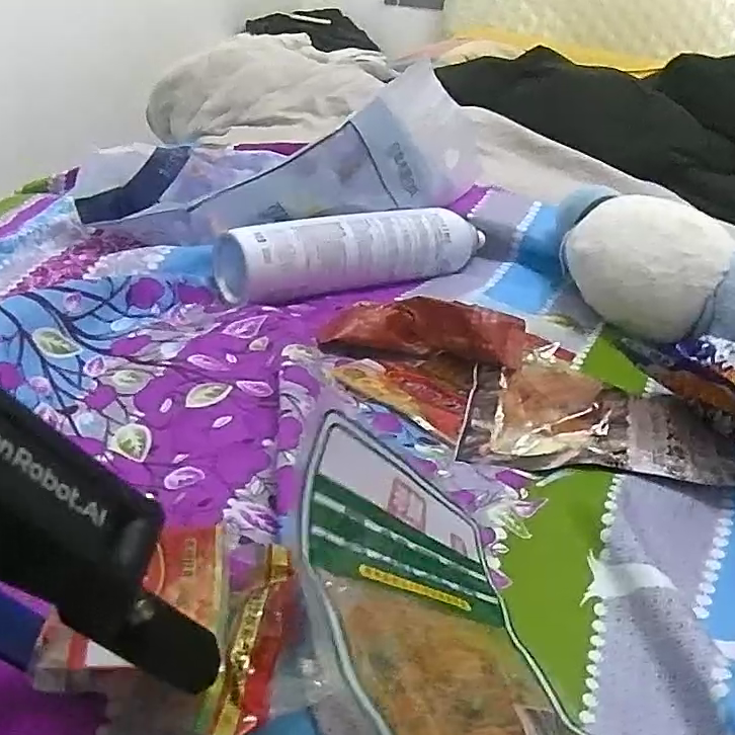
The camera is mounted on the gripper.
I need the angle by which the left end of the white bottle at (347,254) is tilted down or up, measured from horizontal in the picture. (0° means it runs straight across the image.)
down by 9°
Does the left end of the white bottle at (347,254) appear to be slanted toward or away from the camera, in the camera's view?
toward the camera
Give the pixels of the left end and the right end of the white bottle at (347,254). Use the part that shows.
(213,280) and (483,236)
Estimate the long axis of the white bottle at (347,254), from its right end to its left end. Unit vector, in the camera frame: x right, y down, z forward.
[-0.80, 0.22, -0.56]
